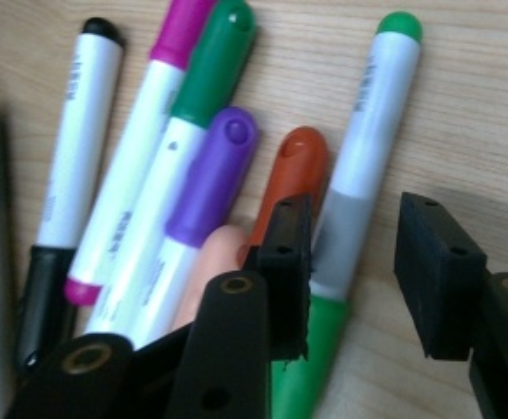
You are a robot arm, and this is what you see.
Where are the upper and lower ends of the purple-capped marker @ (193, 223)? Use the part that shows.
(247, 111) and (135, 347)
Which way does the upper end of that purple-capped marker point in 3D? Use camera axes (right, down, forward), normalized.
(0.42, -0.90, -0.06)
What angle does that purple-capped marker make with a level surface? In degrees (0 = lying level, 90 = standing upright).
0°.
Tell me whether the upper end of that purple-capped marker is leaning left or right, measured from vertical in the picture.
Right.
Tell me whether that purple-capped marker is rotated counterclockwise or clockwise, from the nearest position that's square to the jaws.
Clockwise.
